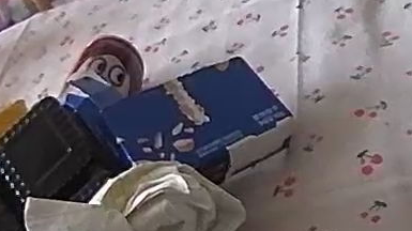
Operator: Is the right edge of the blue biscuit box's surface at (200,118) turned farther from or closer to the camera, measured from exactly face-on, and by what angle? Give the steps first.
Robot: Normal (right, down, forward): (0.02, -0.71, -0.70)
Result: 1° farther from the camera
